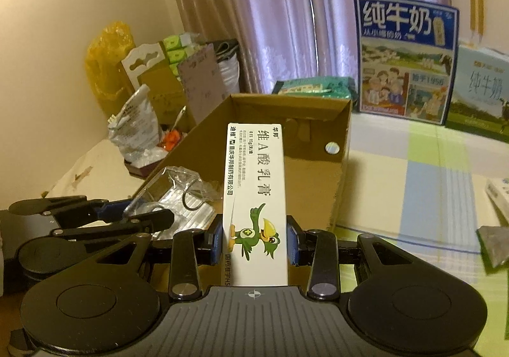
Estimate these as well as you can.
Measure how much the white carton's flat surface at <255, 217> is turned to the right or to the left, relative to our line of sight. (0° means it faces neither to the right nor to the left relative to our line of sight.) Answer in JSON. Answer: {"direction": "none", "degrees": 0}
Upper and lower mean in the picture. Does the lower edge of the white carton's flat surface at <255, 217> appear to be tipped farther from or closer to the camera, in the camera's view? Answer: Closer
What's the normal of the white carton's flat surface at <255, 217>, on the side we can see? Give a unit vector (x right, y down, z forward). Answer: (0.00, -0.44, -0.90)
